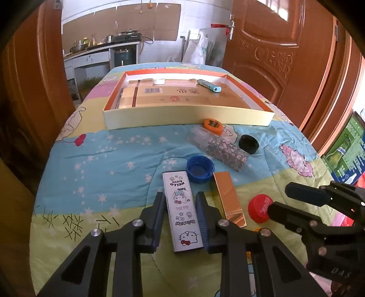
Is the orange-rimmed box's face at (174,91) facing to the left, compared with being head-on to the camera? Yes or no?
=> no
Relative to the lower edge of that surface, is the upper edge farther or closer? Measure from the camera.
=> farther
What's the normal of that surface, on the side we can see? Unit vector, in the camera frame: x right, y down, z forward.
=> x=0.11, y=-0.71, z=-0.70
